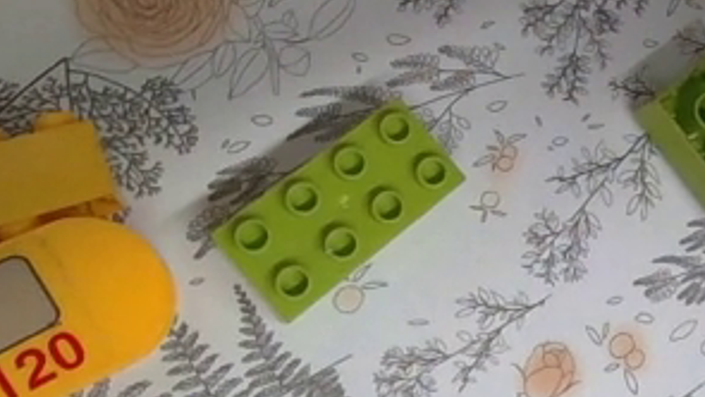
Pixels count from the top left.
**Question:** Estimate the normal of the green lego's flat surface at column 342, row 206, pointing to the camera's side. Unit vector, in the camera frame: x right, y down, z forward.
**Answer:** x=0.09, y=-0.15, z=-0.98

